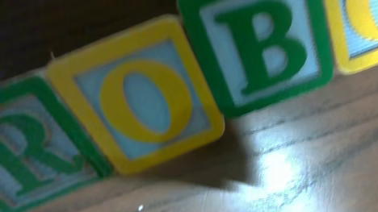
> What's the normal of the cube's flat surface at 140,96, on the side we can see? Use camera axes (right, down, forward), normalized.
x=-0.06, y=0.27, z=-0.96
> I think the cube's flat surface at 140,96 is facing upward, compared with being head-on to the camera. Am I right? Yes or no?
no
